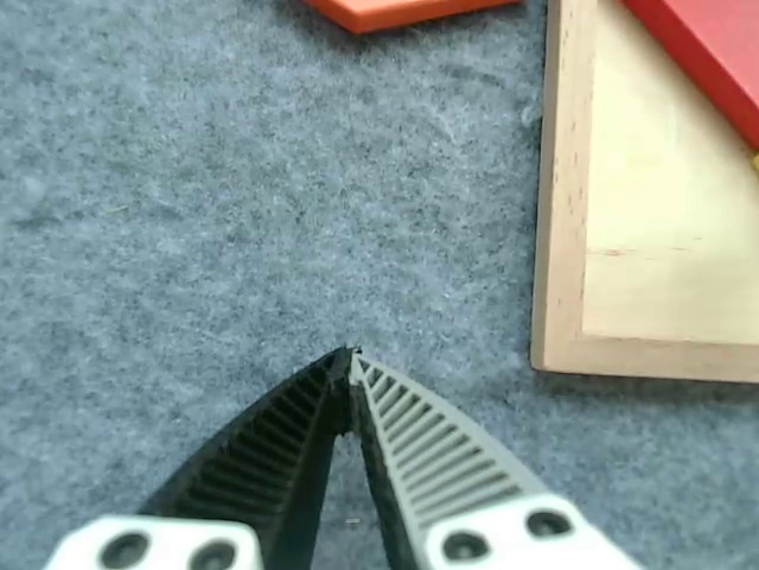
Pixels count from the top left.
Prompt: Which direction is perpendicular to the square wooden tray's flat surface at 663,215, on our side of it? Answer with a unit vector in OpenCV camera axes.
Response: (0.09, -0.05, -0.99)

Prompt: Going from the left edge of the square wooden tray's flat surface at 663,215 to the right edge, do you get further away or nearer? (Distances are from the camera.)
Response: further away

